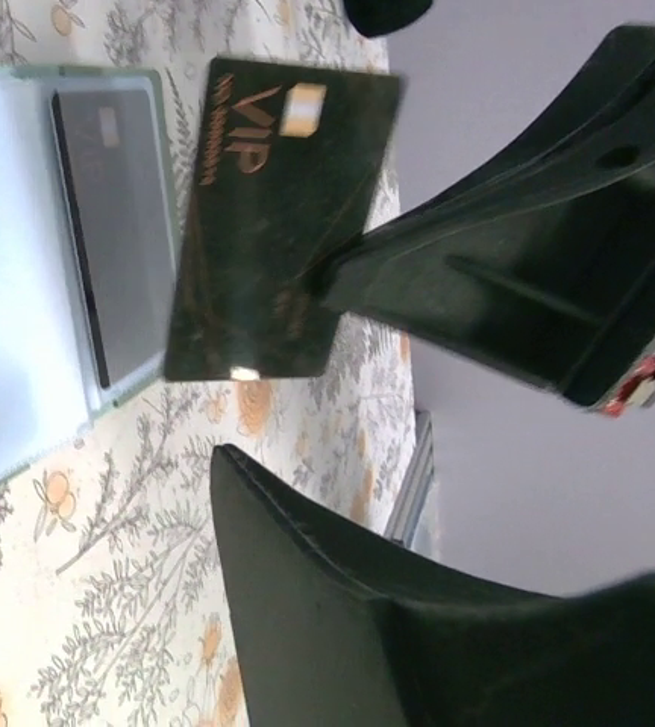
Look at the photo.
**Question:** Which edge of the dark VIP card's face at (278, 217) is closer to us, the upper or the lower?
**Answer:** Upper

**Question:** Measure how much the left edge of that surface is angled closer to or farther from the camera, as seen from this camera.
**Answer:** Closer by 21°

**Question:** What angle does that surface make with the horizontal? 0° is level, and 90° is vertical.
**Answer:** 52°

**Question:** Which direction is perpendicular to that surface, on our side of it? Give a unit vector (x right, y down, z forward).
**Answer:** [0.40, 0.45, -0.80]

